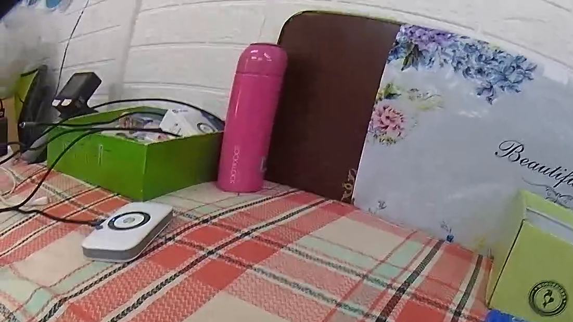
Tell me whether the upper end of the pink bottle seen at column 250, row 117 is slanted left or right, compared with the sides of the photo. Right.
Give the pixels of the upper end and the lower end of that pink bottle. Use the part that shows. column 268, row 43 and column 238, row 192
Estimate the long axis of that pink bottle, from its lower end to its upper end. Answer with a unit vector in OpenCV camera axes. [0.15, -0.98, -0.16]
